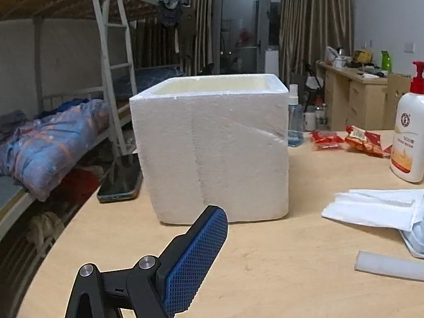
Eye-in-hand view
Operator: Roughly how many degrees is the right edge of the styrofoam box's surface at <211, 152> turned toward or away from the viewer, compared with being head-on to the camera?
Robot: 7 degrees toward the viewer
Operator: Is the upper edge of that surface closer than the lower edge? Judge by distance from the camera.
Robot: Yes
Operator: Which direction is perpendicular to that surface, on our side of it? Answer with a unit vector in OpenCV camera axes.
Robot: x=-0.11, y=0.42, z=-0.90
